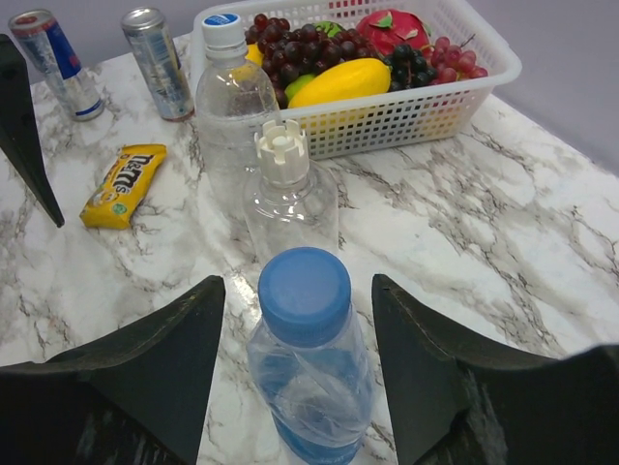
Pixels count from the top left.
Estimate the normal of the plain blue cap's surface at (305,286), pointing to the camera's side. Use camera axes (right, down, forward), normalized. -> (0.02, -0.64, -0.77)
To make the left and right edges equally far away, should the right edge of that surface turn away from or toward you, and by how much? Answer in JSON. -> {"turn": "toward", "degrees": 1}
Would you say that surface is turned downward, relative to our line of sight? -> no
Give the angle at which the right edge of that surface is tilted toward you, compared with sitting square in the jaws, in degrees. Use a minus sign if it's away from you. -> -2
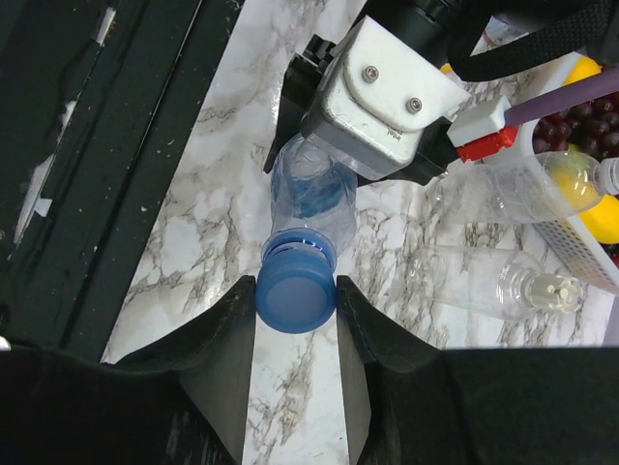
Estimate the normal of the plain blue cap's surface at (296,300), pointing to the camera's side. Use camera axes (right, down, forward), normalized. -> (0.07, 0.34, -0.94)
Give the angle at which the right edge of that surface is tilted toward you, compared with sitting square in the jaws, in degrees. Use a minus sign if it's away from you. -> -4
